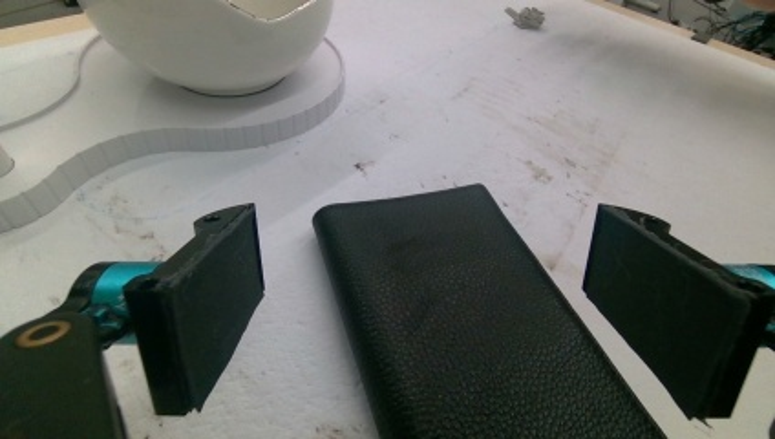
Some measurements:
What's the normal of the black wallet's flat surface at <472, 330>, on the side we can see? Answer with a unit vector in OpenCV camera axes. [0.13, -0.67, -0.73]
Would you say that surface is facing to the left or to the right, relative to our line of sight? right
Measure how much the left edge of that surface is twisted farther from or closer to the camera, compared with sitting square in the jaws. 8° closer
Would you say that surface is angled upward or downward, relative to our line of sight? up
